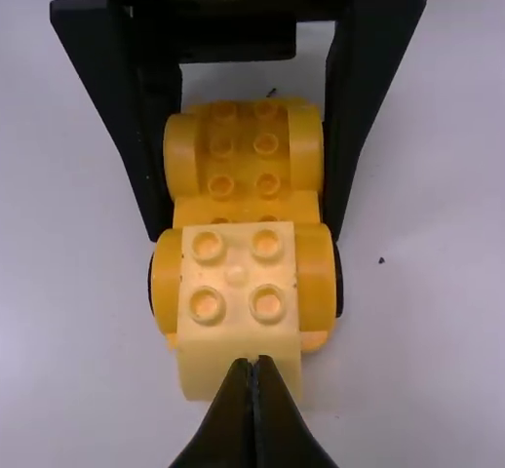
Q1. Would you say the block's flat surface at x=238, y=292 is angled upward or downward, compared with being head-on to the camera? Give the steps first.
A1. Normal (right, down, forward): (-0.06, -0.36, -0.93)
Result: up

